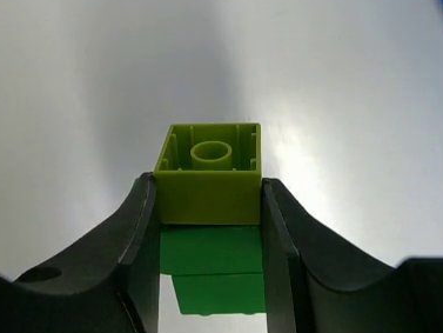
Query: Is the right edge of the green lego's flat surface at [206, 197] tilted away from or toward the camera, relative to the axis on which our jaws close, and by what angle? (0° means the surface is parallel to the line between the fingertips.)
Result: Toward the camera by 2°
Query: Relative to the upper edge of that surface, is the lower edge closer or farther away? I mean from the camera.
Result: Farther away
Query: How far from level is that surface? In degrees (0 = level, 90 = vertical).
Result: 15°
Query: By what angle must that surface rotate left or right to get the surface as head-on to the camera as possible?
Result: Turn it right by 4°
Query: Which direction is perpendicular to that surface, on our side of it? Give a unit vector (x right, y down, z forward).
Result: x=-0.03, y=0.36, z=-0.93
